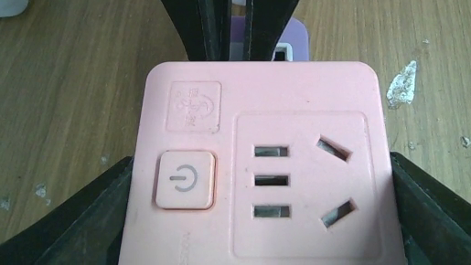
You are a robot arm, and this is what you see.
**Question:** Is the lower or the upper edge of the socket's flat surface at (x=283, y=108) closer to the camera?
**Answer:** Lower

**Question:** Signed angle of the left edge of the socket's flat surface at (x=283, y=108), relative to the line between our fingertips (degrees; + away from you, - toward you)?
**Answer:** 0

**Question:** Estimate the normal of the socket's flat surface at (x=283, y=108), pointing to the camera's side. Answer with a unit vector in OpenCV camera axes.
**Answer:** x=-0.08, y=-0.25, z=-0.96

